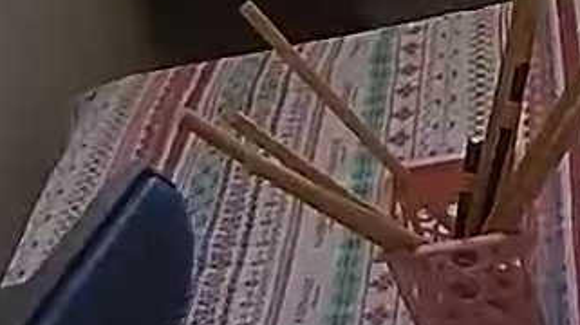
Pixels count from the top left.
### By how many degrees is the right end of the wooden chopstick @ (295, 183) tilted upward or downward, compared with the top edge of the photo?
28° down

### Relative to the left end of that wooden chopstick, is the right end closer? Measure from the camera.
nope

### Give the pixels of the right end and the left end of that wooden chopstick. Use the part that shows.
(415, 246) and (178, 117)

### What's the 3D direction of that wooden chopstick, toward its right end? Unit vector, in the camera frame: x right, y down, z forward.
(0.79, 0.43, 0.44)

